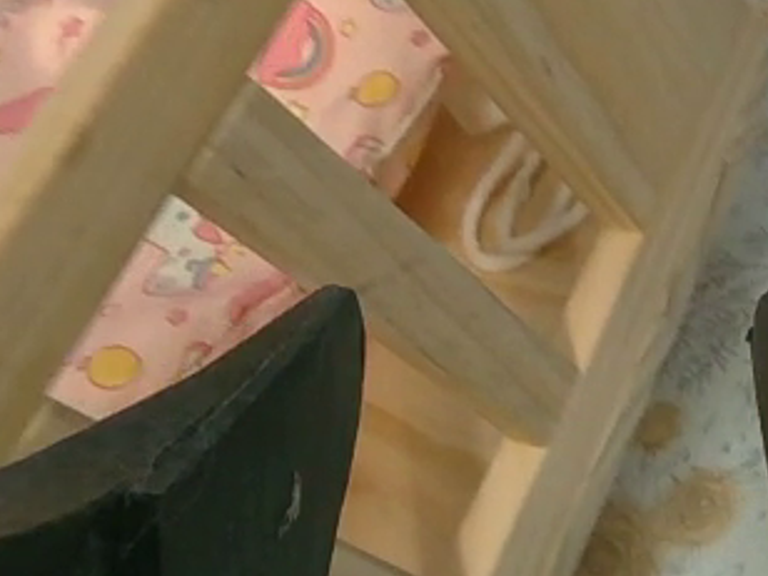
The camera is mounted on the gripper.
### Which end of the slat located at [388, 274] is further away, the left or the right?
Right.

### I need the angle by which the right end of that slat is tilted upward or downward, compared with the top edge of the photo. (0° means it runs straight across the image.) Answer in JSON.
{"direction": "down", "degrees": 40}

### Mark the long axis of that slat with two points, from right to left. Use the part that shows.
[562, 418] and [211, 126]

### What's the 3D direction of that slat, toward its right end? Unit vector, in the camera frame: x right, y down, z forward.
[0.56, 0.46, 0.68]

